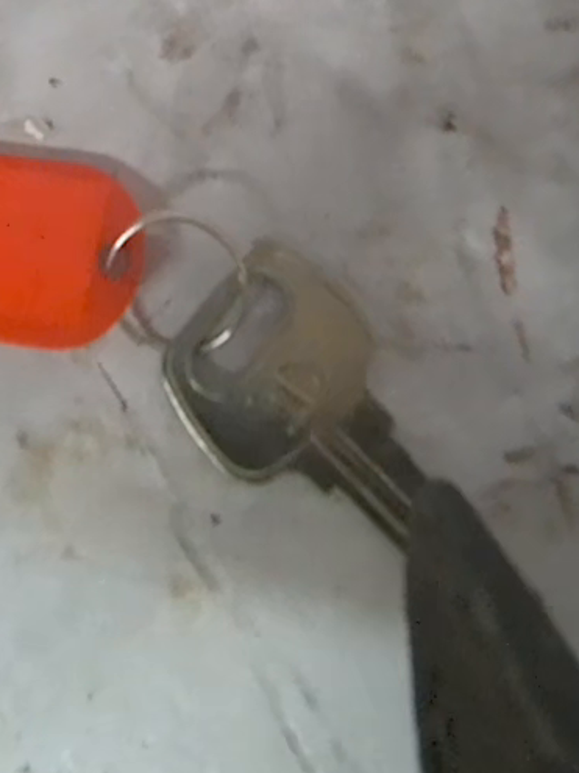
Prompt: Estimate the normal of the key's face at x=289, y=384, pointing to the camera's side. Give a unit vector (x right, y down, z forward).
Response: x=-0.09, y=0.19, z=-0.98

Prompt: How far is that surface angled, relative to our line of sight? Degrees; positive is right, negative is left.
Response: -5

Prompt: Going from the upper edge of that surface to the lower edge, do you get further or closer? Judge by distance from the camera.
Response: further

